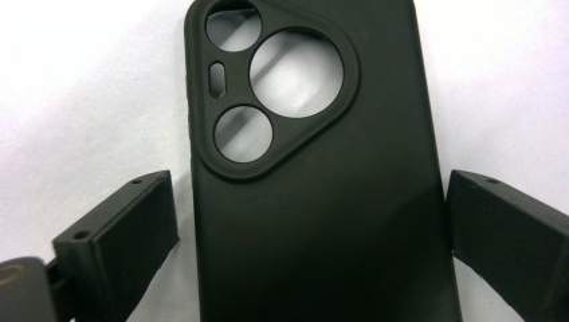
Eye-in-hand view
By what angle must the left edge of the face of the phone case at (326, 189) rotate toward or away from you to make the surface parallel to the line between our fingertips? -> 0 degrees
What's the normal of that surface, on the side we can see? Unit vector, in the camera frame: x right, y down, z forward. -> (0.01, -0.09, -1.00)
